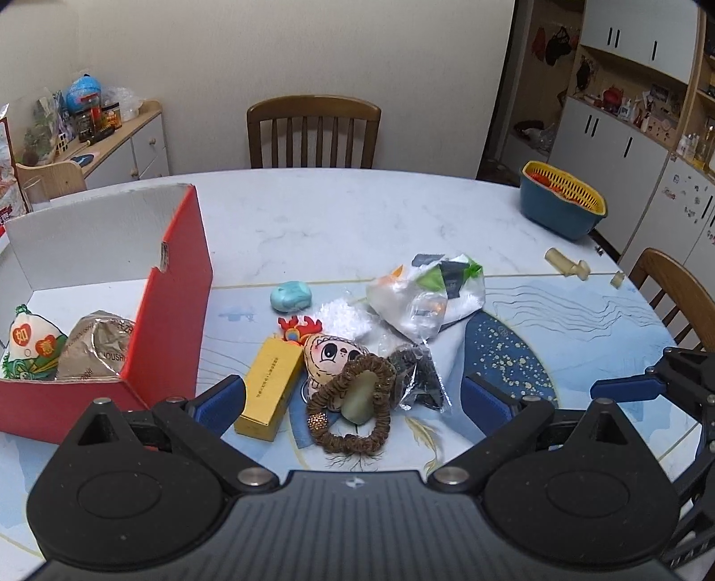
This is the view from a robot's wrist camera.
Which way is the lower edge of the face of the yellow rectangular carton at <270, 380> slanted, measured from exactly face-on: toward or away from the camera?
toward
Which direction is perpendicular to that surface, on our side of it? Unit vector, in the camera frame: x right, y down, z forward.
[0.14, -0.72, -0.68]
